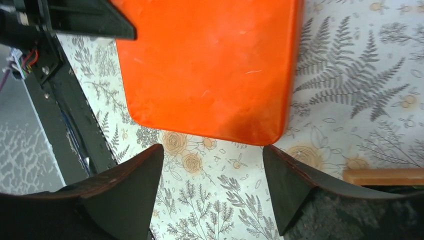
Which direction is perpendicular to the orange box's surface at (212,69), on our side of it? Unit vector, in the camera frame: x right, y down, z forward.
(-0.35, 0.35, -0.87)
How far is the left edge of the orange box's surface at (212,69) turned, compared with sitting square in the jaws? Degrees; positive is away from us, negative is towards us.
20
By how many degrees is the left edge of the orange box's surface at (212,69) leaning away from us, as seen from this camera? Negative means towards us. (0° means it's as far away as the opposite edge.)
21
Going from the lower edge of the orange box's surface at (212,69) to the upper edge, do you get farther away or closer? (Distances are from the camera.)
Closer
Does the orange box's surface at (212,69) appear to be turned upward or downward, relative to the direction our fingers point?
Up
